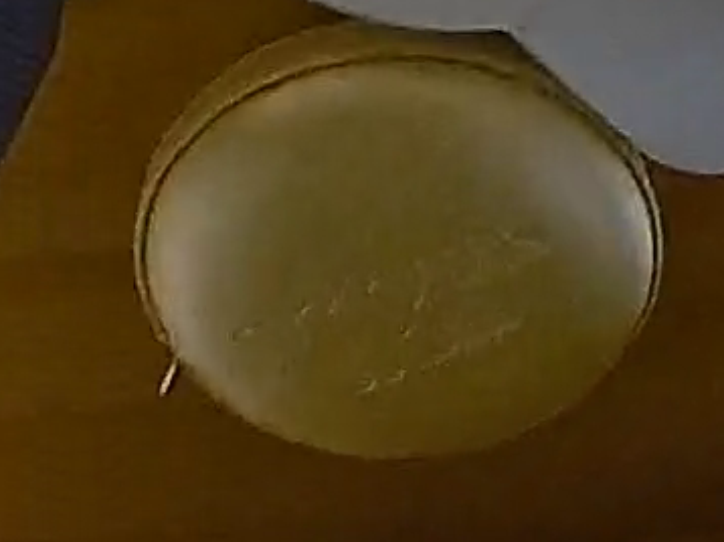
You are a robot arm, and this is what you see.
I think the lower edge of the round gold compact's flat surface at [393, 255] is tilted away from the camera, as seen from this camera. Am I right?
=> Yes.
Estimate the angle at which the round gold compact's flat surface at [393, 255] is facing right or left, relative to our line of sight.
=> 1° right.
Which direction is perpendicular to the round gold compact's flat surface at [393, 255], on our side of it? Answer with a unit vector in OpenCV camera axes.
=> (0.00, 0.53, -0.85)
